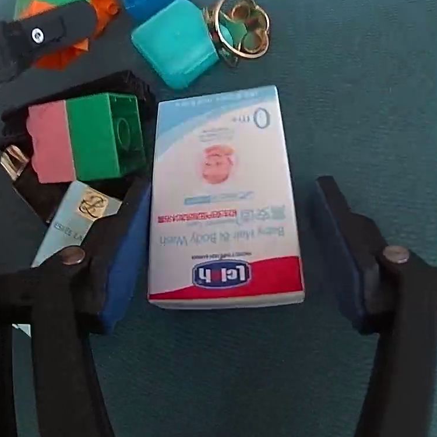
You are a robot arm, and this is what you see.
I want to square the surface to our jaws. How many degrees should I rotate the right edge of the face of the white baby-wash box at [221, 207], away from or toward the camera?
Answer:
turn it away from the camera by 9 degrees
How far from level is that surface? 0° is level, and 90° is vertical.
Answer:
6 degrees
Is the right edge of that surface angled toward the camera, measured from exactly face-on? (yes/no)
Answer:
yes
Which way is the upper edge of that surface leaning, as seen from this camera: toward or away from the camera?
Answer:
away
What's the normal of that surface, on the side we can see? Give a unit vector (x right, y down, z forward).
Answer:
[-0.19, -0.32, -0.93]
